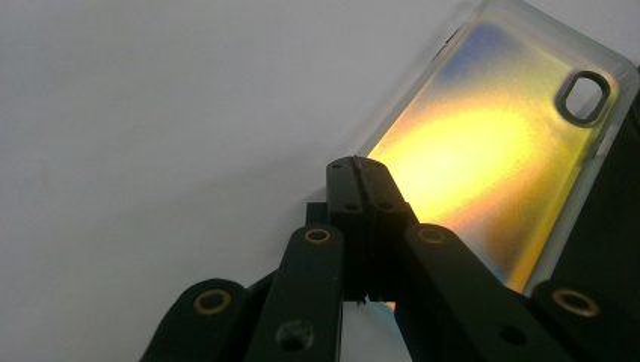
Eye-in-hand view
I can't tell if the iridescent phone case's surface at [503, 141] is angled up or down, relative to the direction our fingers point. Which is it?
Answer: up
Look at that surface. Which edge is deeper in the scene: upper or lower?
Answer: upper
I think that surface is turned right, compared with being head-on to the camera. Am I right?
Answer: yes
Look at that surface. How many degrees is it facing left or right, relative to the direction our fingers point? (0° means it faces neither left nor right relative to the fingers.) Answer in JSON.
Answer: {"direction": "right", "degrees": 13}
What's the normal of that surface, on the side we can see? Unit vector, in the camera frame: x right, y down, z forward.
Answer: [0.19, -0.21, -0.96]
